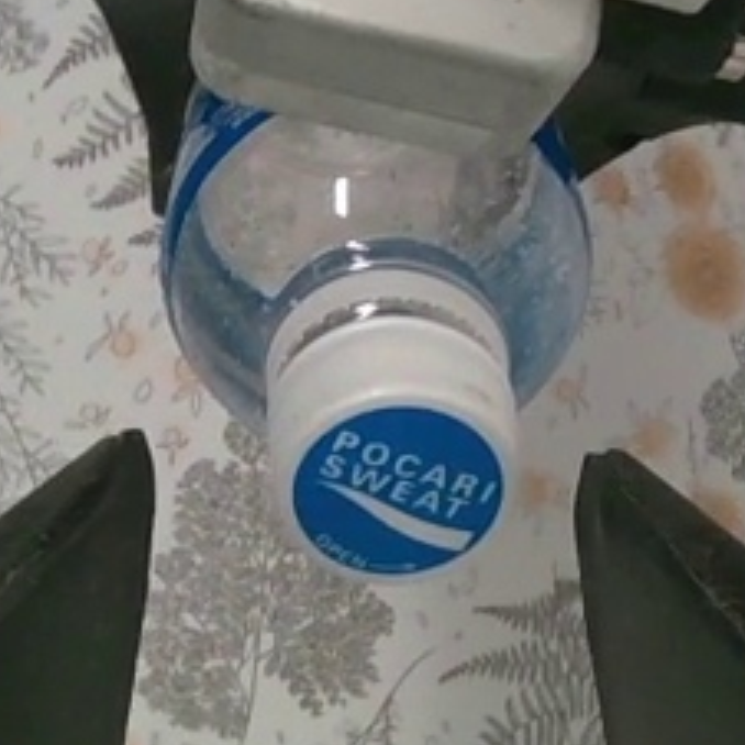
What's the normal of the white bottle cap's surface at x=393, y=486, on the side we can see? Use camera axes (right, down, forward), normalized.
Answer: (0.05, 0.52, -0.85)
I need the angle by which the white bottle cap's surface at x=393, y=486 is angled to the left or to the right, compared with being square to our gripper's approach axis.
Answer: 3 degrees to the right
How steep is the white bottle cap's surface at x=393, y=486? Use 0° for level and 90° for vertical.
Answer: 47 degrees
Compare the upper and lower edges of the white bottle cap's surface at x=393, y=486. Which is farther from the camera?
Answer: the lower edge
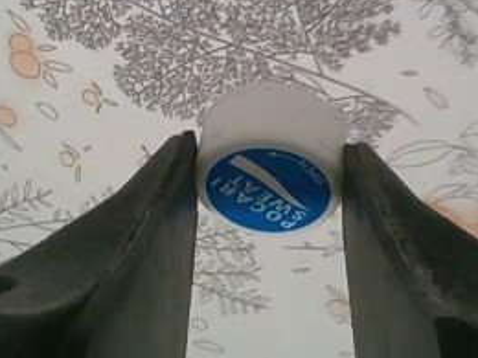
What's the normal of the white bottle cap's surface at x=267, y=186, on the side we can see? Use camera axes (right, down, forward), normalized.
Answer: (-0.07, 0.70, -0.71)
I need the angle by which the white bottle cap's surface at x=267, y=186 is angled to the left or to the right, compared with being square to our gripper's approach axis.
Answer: 1 degree to the left
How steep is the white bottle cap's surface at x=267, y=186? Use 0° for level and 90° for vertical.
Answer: 15 degrees
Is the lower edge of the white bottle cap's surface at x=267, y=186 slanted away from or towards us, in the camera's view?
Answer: away from us
